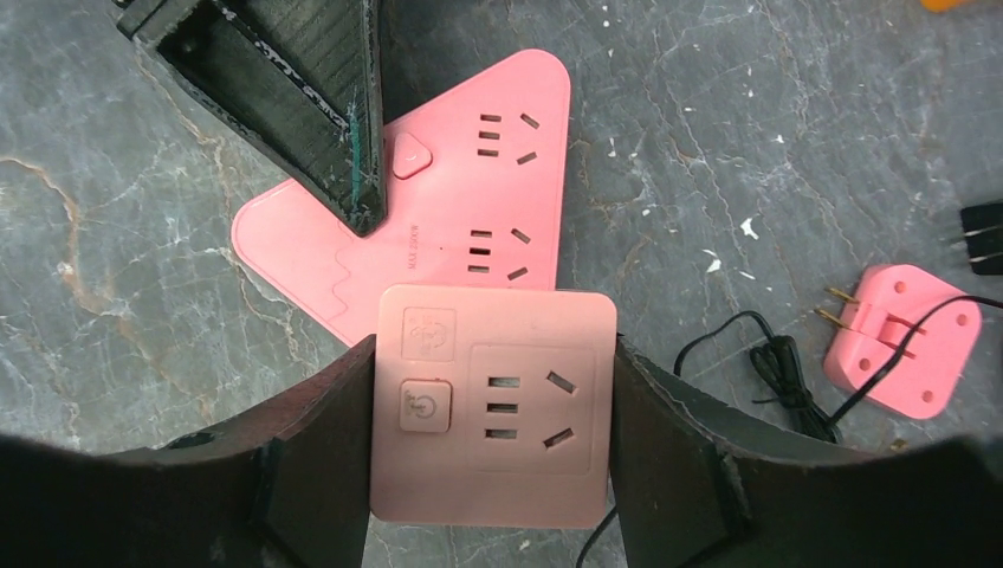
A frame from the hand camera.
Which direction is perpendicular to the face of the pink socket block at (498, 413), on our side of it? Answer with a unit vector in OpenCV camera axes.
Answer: (0.04, -0.04, -1.00)
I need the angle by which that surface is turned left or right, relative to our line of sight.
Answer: right by 2°
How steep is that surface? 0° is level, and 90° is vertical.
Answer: 4°
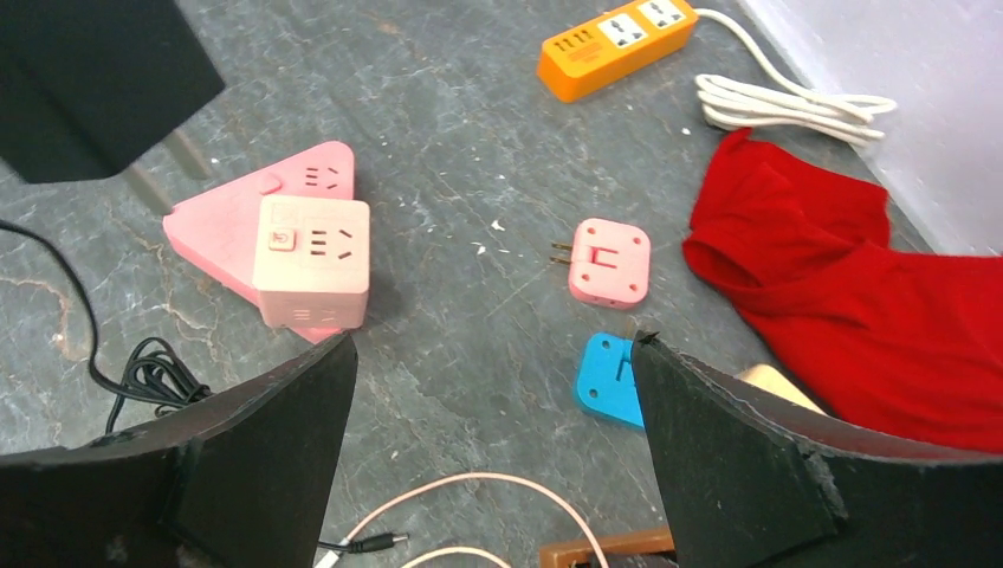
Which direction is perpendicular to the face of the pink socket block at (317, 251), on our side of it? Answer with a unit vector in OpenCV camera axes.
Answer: (0.30, -0.40, -0.87)
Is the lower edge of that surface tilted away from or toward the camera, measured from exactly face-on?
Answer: toward
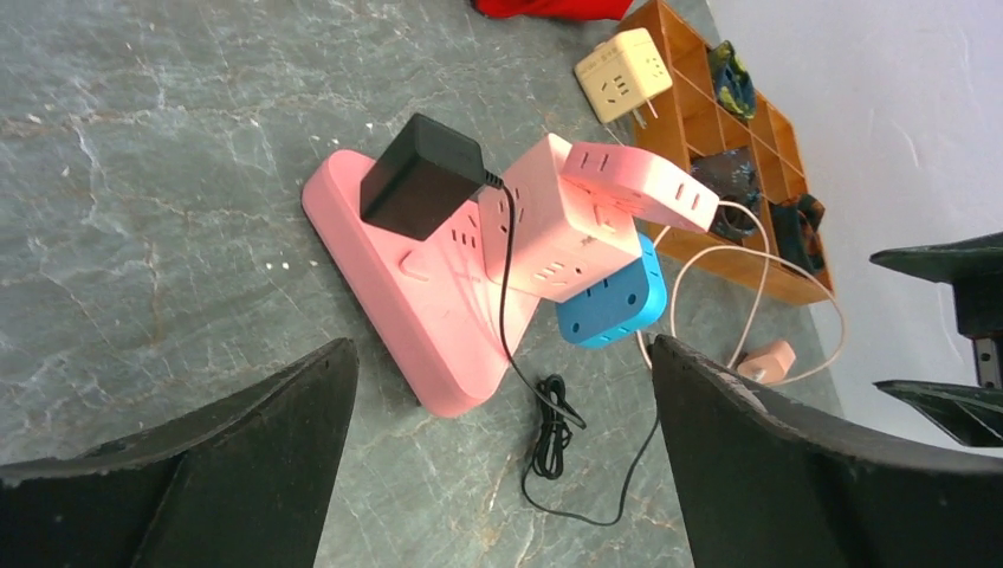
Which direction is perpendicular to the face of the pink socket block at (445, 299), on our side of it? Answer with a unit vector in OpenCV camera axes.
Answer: (0.63, -0.42, -0.66)
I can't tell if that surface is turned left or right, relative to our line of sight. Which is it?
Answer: right
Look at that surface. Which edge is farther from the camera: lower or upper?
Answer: upper
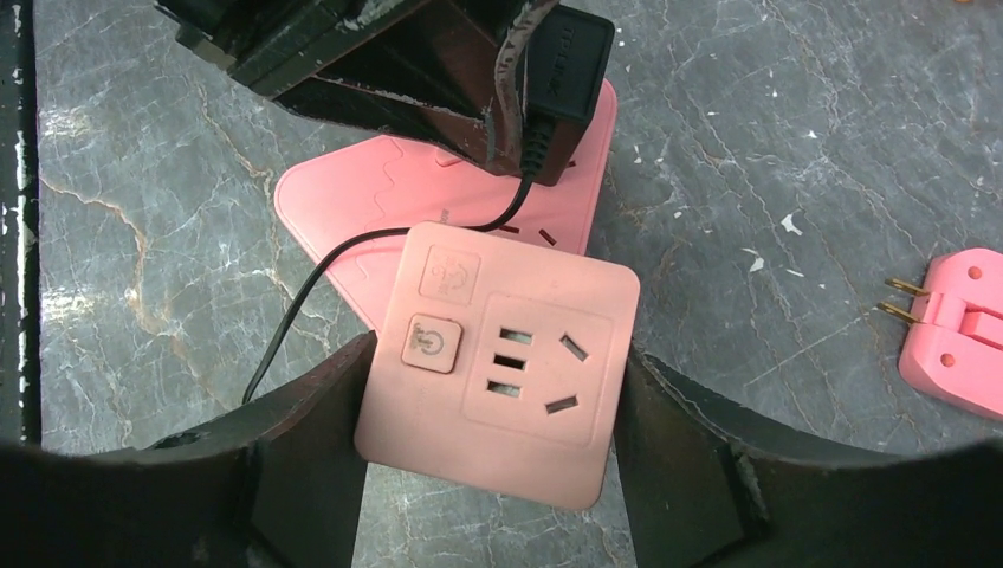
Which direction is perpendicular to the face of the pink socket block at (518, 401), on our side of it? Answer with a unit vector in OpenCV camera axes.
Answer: (0.03, -0.15, -0.99)
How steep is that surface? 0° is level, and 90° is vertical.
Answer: 3°
